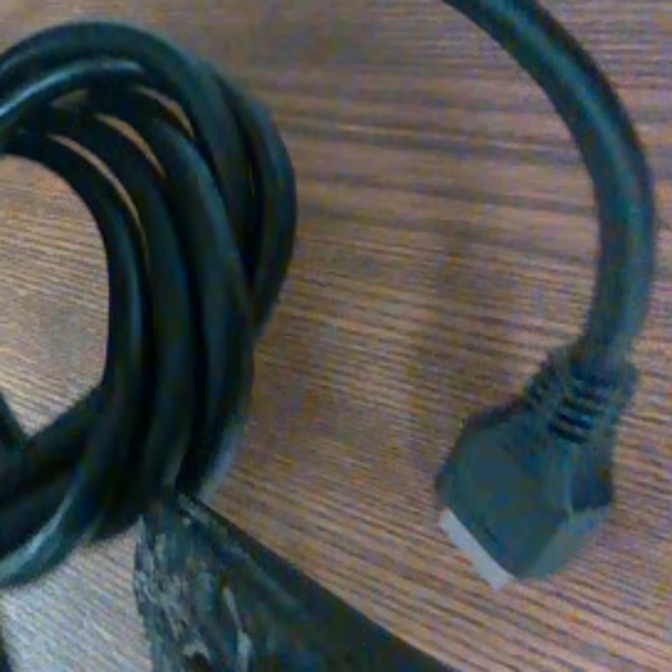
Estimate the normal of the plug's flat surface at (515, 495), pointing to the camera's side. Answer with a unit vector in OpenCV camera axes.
(-0.38, -0.20, -0.90)

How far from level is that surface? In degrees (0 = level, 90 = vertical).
8°

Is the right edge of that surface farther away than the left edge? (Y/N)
N

